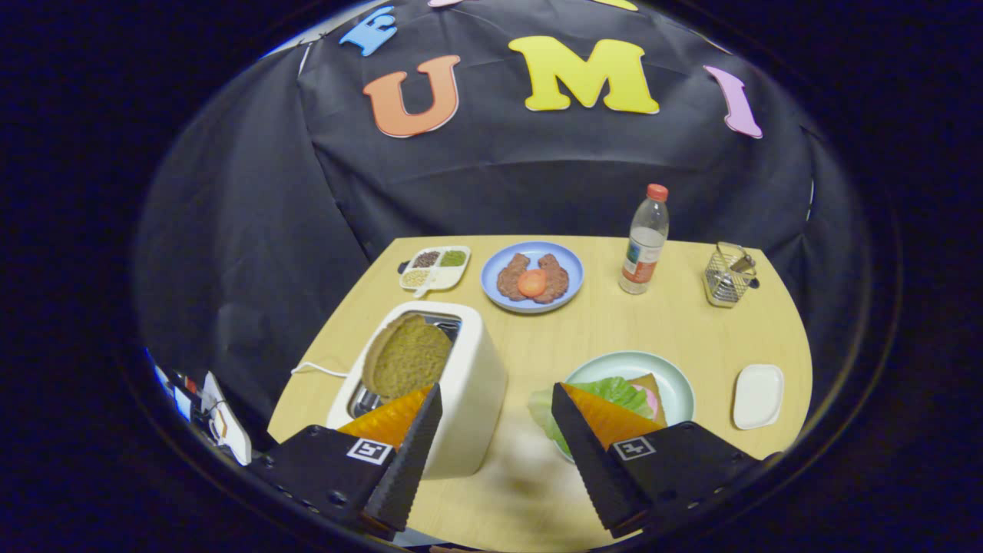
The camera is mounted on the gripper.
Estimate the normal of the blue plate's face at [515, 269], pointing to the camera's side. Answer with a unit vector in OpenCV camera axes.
(-0.20, -0.70, -0.68)
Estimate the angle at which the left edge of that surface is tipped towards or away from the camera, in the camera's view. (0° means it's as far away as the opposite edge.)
Away by 11°
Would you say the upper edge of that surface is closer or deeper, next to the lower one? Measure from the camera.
Deeper
